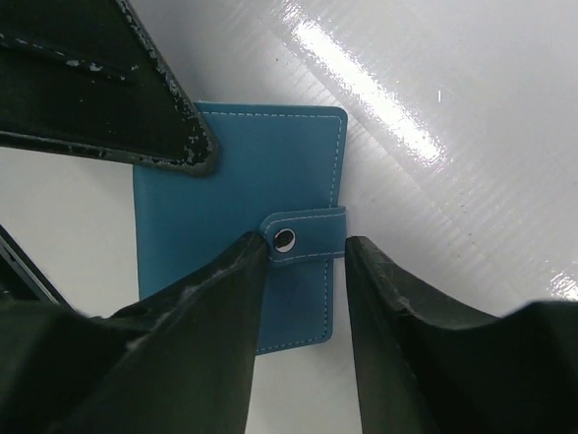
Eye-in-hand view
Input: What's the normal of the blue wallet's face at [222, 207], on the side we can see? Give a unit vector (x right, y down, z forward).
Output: (0.35, 0.23, -0.91)
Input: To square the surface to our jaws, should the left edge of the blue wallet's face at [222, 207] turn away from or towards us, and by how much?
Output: turn it away from us by 24 degrees
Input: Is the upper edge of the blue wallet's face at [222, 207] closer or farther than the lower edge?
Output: closer
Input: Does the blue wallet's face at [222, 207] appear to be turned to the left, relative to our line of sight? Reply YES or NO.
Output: NO
